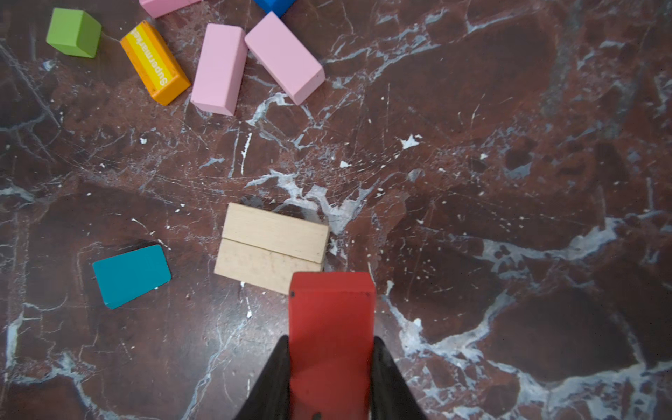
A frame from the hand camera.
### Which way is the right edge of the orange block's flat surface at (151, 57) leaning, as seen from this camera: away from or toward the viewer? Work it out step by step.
Normal (right, down, forward): x=-0.08, y=-0.07, z=-0.99
Result: Toward.

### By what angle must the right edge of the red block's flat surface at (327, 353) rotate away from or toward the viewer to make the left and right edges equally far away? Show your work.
Normal (right, down, forward): x=0.00, y=0.14, z=-0.99
Result: Turn it away from the viewer by 3°.

